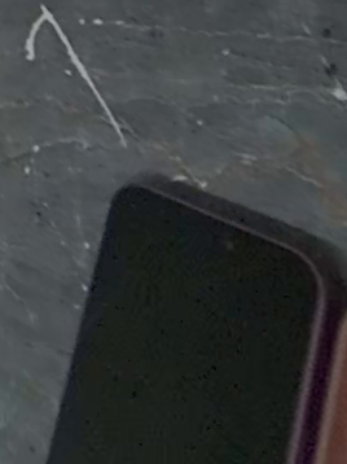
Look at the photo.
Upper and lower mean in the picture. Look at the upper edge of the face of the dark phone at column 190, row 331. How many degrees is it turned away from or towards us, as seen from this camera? 10° away
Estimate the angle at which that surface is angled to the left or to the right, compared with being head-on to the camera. 34° left
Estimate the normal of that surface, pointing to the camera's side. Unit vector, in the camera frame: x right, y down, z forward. [-0.55, -0.18, -0.81]
